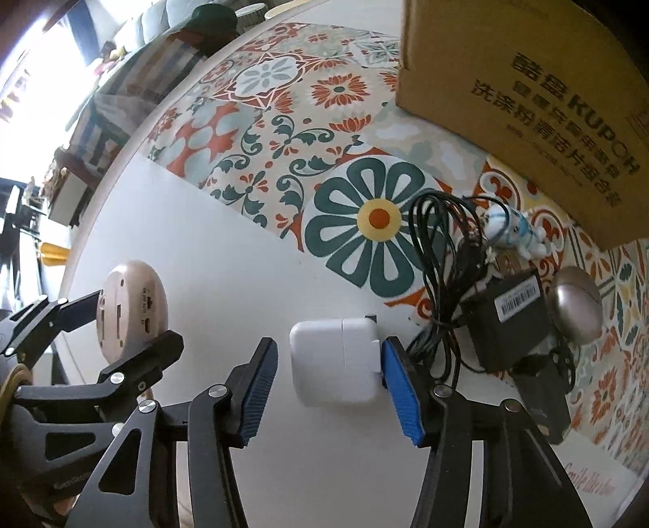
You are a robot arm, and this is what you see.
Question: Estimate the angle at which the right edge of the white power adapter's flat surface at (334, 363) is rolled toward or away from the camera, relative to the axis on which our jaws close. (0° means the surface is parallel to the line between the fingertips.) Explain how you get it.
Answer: Normal (right, down, forward): (-0.15, -0.21, -0.97)
Line between the fingertips: (1.00, 0.00, -0.01)
Result: 8 deg toward the camera

